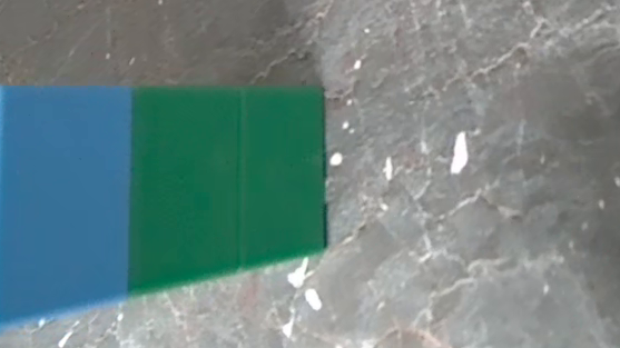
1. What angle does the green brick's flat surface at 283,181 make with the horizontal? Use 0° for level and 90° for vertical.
78 degrees
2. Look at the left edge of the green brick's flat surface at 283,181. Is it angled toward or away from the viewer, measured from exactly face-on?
toward
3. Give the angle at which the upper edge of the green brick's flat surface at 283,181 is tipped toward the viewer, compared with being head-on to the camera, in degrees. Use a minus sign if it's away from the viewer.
3
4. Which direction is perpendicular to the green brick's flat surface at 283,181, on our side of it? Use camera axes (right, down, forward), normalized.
[0.48, 0.04, -0.87]
